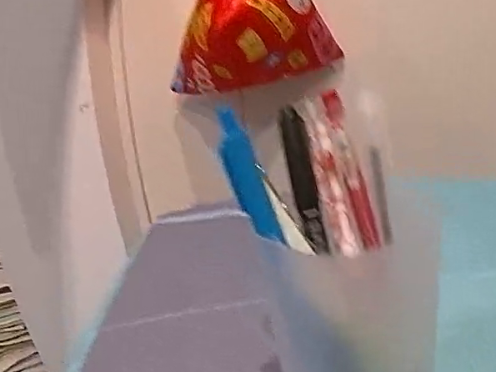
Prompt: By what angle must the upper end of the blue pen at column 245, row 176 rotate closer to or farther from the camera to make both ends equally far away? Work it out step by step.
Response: Ends: upper column 221, row 104; lower column 272, row 247
Axis, lower to upper (right, down, forward): x=-0.36, y=-0.91, z=-0.21
Result: turn it 11° farther from the camera

